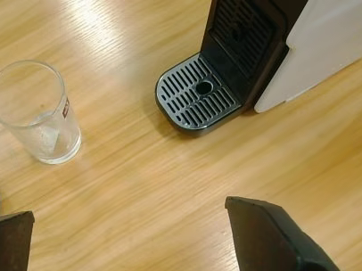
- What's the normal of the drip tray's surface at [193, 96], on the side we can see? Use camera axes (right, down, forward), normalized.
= [0.12, -0.48, -0.87]
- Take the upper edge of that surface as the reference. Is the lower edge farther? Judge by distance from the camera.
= no
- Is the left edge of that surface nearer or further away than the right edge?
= nearer
